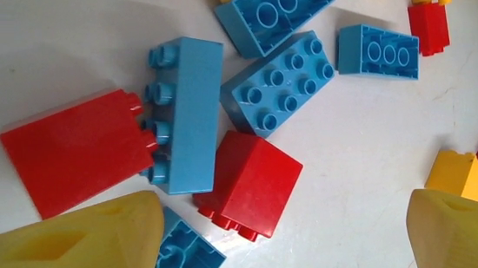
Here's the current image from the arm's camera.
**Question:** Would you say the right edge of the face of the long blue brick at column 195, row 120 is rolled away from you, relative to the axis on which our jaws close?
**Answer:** yep

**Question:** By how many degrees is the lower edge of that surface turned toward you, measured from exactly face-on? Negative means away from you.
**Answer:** -5

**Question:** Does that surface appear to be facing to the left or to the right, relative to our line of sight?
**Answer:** right

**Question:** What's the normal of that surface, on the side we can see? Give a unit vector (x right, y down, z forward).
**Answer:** x=0.46, y=0.11, z=-0.88

